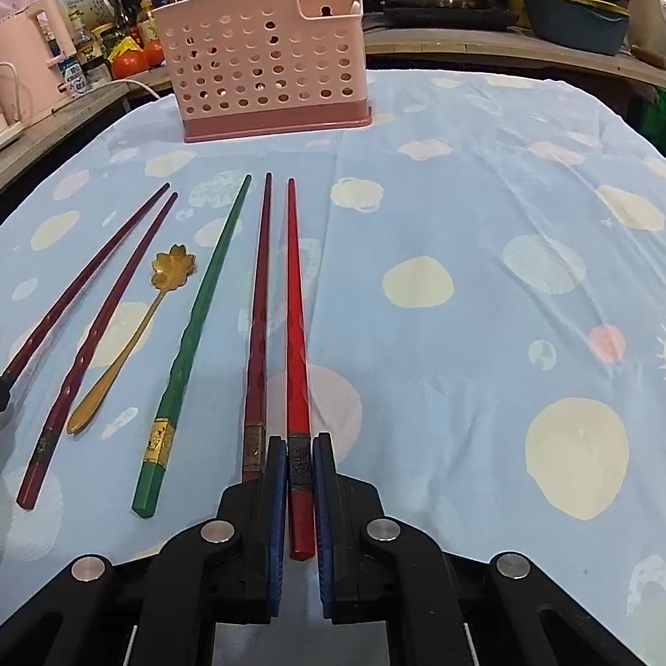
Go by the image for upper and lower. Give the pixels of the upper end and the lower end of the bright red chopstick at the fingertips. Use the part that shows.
(290, 178) and (303, 561)
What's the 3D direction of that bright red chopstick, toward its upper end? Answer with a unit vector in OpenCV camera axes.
x=-0.09, y=-0.65, z=0.75
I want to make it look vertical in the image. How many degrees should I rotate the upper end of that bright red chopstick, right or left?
turn it right by 2 deg
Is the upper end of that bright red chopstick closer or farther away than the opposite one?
farther away
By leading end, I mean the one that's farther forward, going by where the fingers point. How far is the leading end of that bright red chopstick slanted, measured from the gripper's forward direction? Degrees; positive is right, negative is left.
-2
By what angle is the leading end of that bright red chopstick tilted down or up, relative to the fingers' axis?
up by 28 deg
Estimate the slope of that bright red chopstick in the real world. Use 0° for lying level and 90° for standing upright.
7 deg
